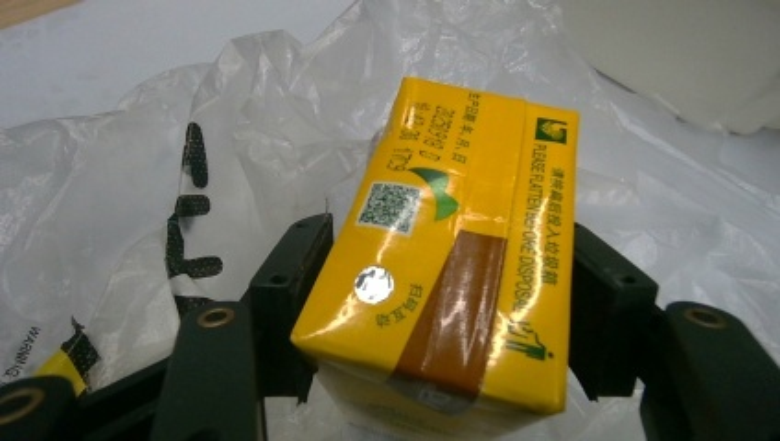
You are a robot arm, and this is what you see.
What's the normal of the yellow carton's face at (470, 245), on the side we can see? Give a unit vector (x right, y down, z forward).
[0.02, -0.52, -0.85]
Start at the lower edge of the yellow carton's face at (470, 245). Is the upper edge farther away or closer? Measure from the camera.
Farther away.
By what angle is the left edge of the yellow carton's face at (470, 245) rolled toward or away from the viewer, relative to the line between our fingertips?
Toward the viewer by 1°.
